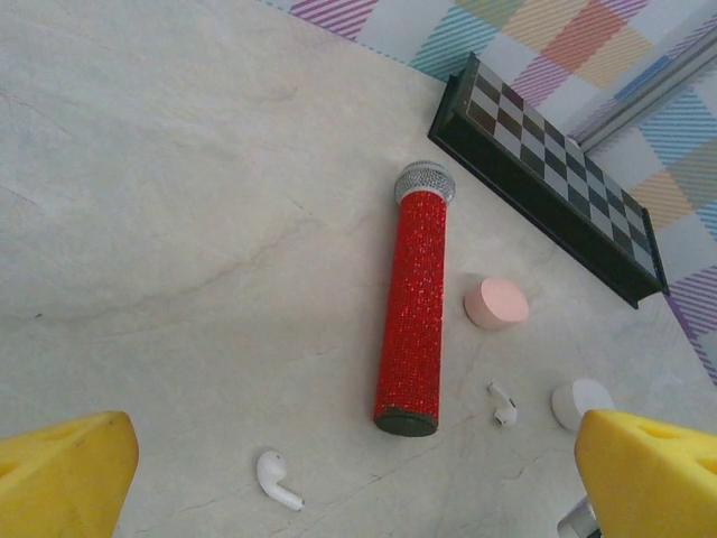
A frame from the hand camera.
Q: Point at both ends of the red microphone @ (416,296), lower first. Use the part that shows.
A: (405,436) and (427,160)
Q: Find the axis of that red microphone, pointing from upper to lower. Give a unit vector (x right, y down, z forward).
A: (-0.14, 0.79, -0.60)
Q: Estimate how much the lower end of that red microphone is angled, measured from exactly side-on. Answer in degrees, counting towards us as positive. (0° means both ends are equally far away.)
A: 38
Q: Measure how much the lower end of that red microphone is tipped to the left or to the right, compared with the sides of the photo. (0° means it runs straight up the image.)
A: left by 5 deg
